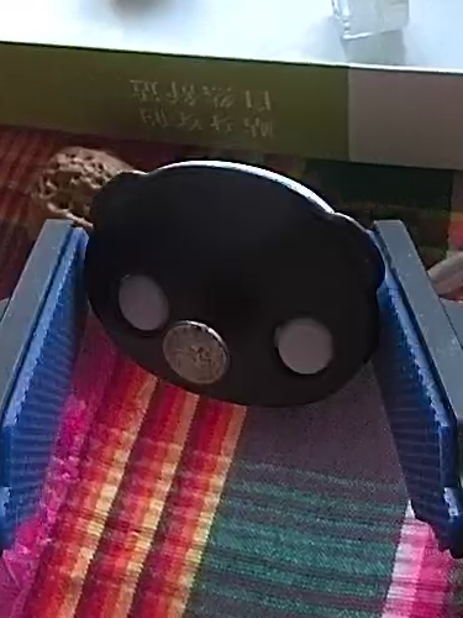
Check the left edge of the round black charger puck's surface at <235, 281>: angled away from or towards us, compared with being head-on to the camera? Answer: away
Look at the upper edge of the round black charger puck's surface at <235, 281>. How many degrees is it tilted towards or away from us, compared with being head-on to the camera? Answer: 26 degrees towards
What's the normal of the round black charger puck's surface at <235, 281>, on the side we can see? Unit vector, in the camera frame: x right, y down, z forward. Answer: [-0.30, 0.45, -0.84]
